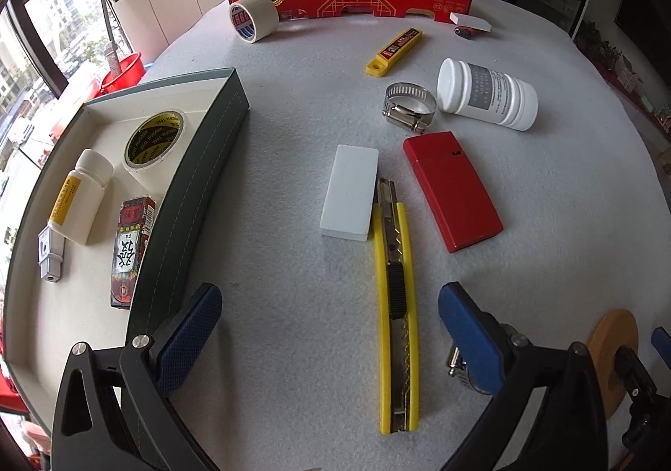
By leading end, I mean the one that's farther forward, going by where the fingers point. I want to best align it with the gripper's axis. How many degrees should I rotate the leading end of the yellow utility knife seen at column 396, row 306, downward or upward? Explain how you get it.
Ends: upper column 383, row 177; lower column 397, row 433
Axis, lower to upper (right, down, forward): (-0.02, -0.93, 0.36)
Fingers: (-0.03, -0.35, 0.94)
Result: turn it down by 49 deg

